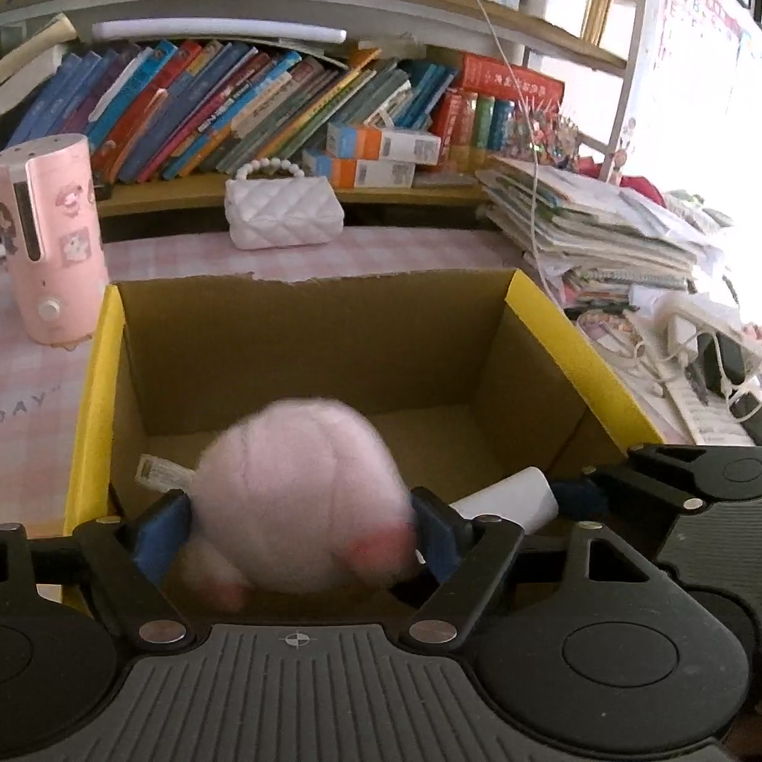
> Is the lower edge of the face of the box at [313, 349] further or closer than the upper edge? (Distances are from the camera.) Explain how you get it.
Normal (right, down, forward): [0.32, 0.66, -0.68]
Result: further
